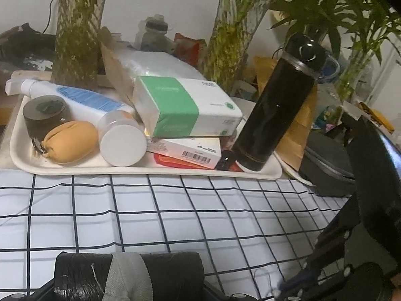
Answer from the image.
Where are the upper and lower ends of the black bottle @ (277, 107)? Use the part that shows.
(312, 36) and (236, 176)
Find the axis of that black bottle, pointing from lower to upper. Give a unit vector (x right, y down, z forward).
[0.37, -0.78, -0.50]
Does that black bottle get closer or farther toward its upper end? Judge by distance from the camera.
closer
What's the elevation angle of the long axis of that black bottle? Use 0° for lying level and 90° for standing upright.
88°
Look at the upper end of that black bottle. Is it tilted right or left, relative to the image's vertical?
right
